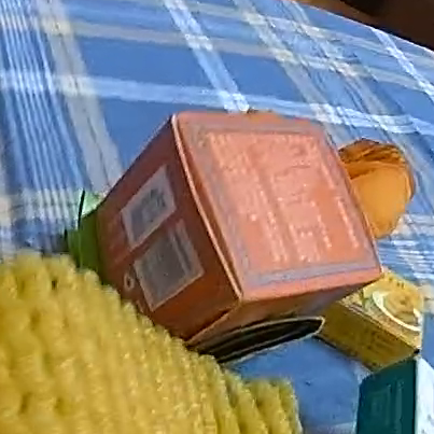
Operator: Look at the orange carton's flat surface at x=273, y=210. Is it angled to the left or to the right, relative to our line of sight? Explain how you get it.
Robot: Normal (right, down, forward): [0.51, -0.44, -0.74]
Result: to the right
